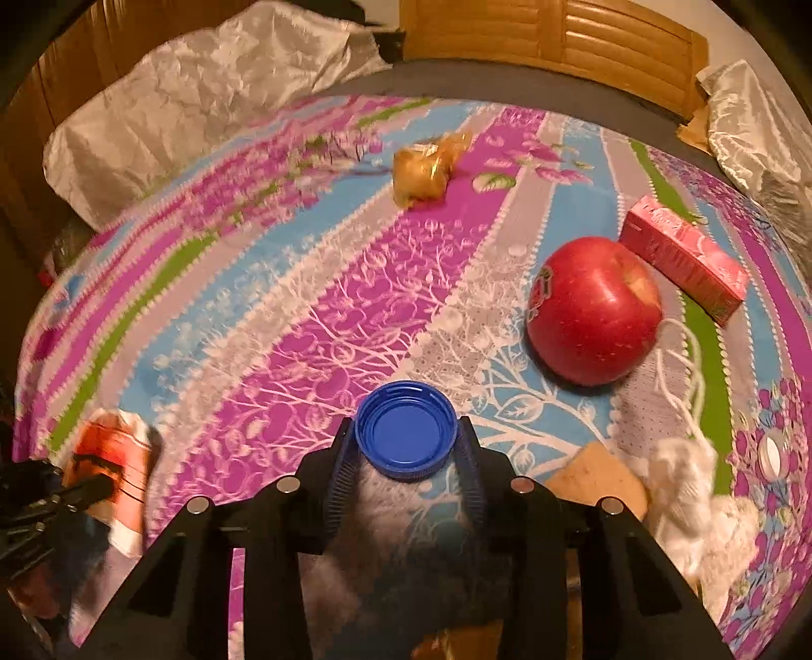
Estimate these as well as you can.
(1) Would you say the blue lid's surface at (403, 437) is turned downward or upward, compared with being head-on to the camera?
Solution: Up
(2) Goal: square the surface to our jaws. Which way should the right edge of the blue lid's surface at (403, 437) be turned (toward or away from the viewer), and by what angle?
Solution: Turn it away from the viewer by 3 degrees
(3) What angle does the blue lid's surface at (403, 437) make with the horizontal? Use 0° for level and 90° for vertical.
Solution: 3 degrees
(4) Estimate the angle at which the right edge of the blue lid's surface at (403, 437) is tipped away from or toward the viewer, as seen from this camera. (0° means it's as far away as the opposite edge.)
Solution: Toward by 3 degrees
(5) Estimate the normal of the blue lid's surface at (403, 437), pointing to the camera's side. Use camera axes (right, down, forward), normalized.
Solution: x=-0.05, y=-0.57, z=-0.82
